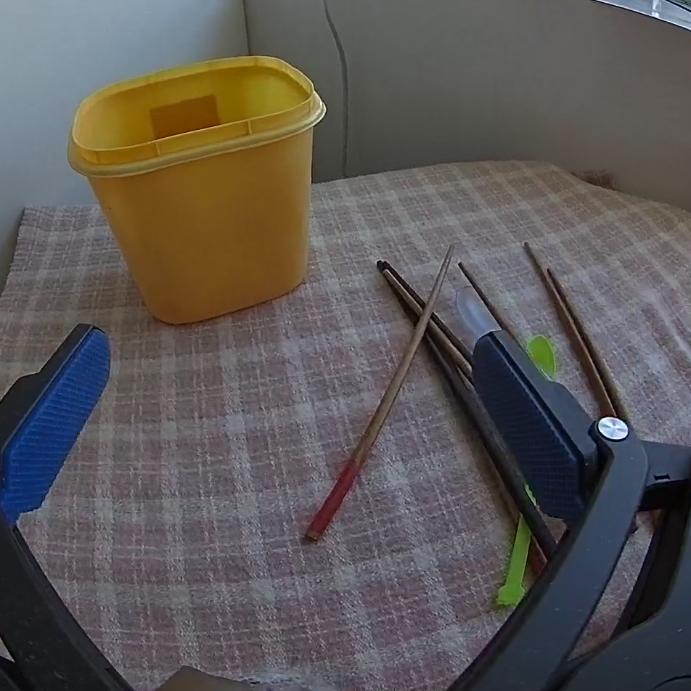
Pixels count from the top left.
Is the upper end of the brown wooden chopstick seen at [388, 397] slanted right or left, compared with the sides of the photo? right
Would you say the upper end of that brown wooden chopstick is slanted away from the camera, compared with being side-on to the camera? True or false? true
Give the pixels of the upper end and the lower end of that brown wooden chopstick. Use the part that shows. [453, 245] and [310, 540]
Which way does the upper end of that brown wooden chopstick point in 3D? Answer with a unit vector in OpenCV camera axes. [0.42, -0.74, 0.52]
